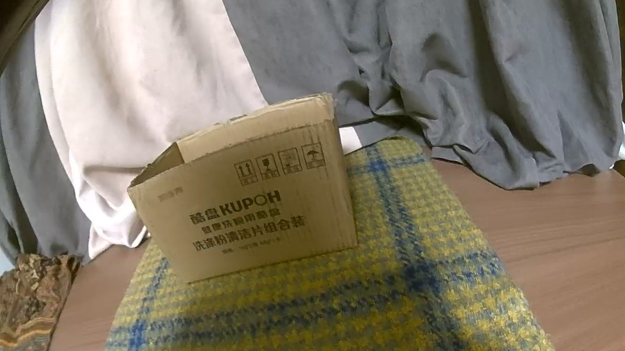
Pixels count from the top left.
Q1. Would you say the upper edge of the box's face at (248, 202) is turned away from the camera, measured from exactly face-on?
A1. No.

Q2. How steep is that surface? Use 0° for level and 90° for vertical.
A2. 88°.

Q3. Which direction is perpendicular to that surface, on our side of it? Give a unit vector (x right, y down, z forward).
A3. [-0.03, 0.45, -0.89]

